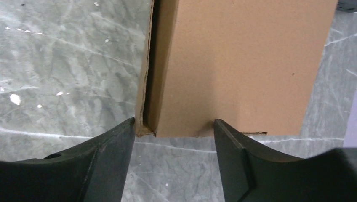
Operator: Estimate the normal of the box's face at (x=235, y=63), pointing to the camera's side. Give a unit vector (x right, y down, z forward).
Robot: x=0.43, y=0.23, z=-0.87
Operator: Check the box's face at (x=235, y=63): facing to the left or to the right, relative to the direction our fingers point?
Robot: To the right
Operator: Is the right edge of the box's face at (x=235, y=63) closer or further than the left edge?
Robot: Further
